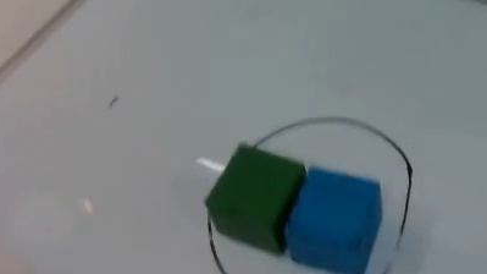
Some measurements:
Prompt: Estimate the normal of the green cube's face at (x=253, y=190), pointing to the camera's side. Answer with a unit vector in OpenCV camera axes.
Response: x=-0.21, y=-0.52, z=-0.83

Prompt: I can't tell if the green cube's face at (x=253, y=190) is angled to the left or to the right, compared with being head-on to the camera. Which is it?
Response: Left

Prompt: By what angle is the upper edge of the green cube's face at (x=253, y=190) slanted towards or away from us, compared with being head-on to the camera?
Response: Away by 28 degrees

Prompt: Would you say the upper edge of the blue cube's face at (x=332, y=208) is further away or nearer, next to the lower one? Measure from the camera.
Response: Further away

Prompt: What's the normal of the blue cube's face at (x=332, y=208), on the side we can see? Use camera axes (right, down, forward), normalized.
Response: x=-0.19, y=-0.54, z=-0.82

